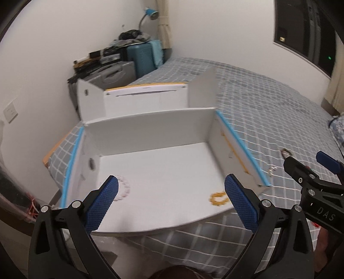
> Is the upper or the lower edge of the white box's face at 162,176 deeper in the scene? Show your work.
Normal (right, down, forward): x=0.03, y=-0.69, z=-0.73
Result: upper
